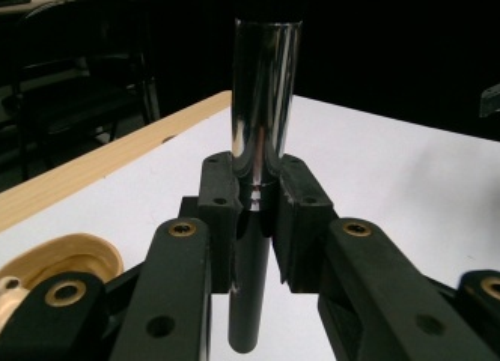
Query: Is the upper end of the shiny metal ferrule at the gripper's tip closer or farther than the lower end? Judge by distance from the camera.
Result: Closer.
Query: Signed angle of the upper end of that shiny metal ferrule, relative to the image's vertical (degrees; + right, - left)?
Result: 4
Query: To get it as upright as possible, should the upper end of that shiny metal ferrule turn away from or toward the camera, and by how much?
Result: Turn it toward the camera by 3 deg.
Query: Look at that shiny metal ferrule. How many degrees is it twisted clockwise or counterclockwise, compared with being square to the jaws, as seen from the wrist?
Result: Clockwise by 1 deg.
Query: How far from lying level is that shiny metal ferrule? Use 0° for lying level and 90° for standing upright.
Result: 87 deg.
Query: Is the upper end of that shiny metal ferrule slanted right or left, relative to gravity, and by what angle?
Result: Left by 1 deg.
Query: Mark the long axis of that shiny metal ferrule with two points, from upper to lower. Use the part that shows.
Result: 266,20 and 254,211
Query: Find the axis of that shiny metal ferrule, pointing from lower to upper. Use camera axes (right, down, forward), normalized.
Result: (0.04, -0.85, -0.53)
